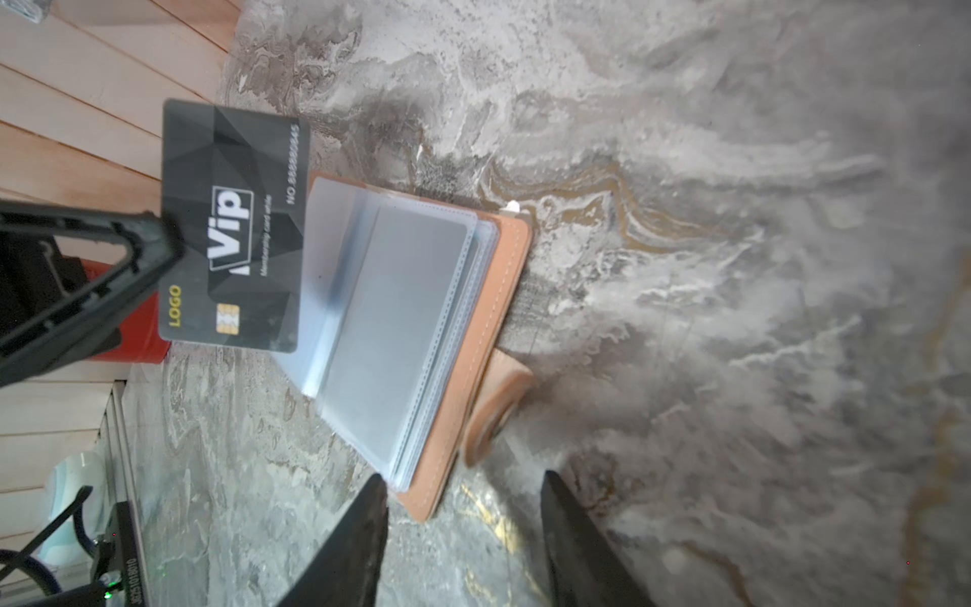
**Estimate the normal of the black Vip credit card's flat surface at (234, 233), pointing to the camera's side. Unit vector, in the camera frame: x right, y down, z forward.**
[0.17, 0.17, -0.97]

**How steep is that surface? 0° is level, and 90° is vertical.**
48 degrees

